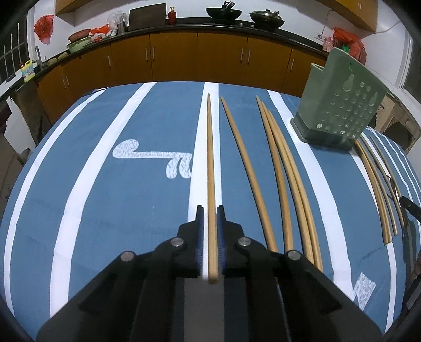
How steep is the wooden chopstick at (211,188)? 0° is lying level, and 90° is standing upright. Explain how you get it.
Ends: lower (213,283); upper (208,93)
Axis, upper to lower (right, down, forward): [0.02, 0.78, -0.63]
Up: [0.07, -0.62, -0.78]
Result: 0°

